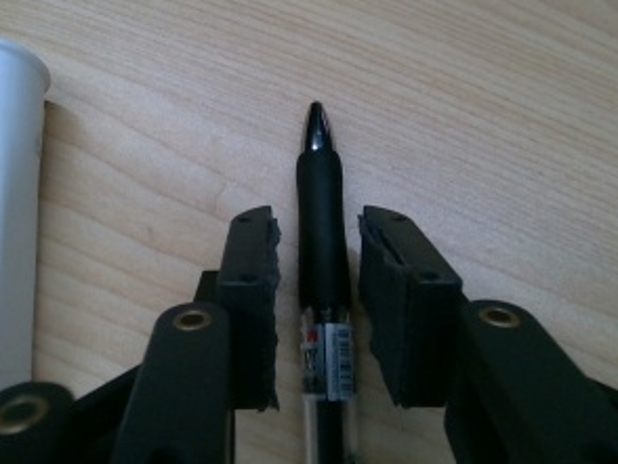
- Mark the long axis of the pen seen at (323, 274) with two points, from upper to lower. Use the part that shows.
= (315, 103) and (331, 463)
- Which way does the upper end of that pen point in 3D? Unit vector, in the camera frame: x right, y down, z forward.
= x=-0.03, y=-0.95, z=0.31
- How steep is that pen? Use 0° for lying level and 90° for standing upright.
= 0 degrees
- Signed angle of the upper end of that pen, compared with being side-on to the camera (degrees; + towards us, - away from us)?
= -14
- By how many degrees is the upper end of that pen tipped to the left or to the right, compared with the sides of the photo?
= left by 3 degrees
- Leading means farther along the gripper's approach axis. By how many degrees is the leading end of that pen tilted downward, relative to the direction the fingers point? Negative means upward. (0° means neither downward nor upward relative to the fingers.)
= -52
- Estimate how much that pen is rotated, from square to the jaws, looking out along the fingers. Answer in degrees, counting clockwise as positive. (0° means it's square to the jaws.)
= -1
